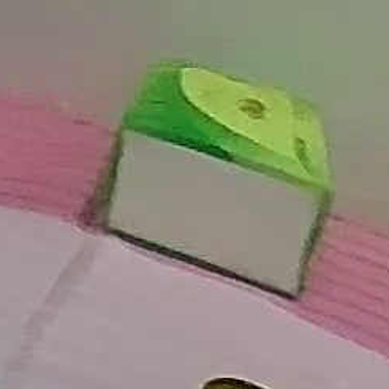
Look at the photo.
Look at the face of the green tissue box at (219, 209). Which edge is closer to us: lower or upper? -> upper
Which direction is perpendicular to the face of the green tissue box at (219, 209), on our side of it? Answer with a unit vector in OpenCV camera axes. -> x=-0.09, y=0.32, z=-0.94
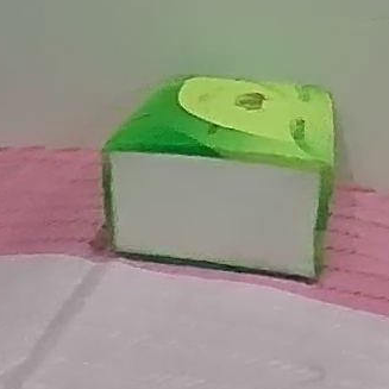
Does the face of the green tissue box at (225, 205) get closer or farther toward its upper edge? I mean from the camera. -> closer
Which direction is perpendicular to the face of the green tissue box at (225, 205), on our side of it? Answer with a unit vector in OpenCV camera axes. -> x=-0.16, y=0.36, z=-0.92
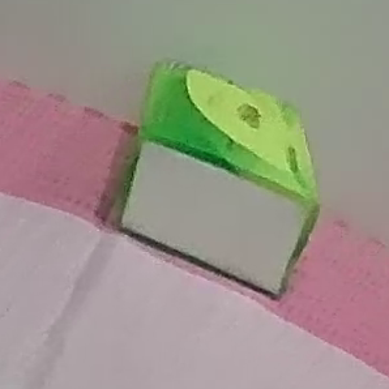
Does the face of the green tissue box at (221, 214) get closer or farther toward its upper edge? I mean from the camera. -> closer
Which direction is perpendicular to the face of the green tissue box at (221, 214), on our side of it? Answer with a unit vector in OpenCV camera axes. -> x=-0.06, y=0.40, z=-0.91
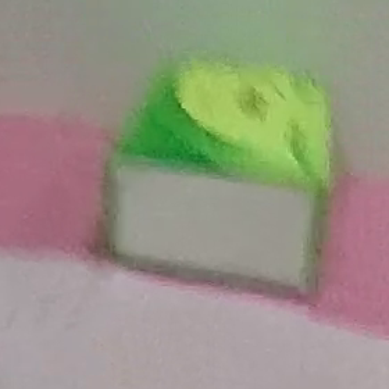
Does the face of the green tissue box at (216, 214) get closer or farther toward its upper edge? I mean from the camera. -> closer
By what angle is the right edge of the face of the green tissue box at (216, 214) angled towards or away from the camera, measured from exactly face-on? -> towards by 8 degrees
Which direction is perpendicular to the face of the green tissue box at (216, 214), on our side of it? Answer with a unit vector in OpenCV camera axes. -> x=-0.14, y=0.44, z=-0.89
